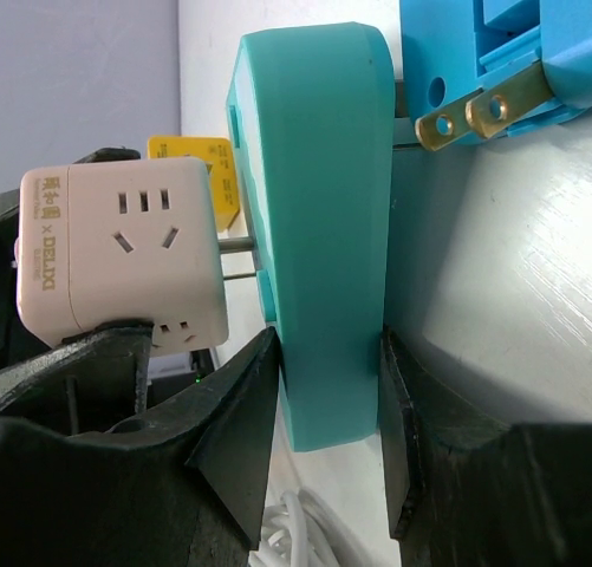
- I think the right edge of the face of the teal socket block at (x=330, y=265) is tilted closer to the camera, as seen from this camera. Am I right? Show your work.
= Normal (right, down, forward): (0.12, 0.53, -0.84)
Result: Nope.
